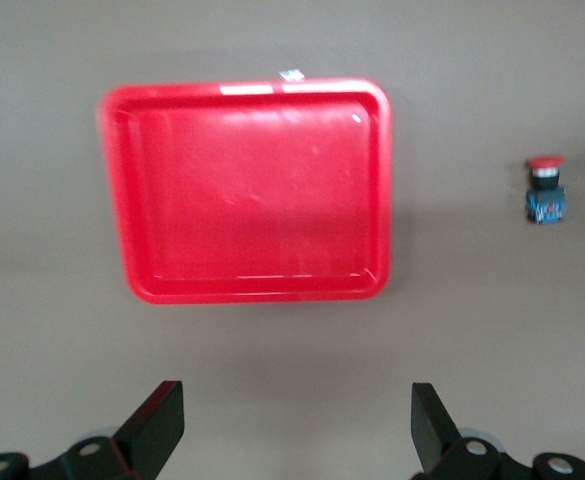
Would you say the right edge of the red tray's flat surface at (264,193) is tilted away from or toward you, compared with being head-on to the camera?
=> toward
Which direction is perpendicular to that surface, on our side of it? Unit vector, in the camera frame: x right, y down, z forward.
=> x=-0.07, y=0.24, z=-0.97
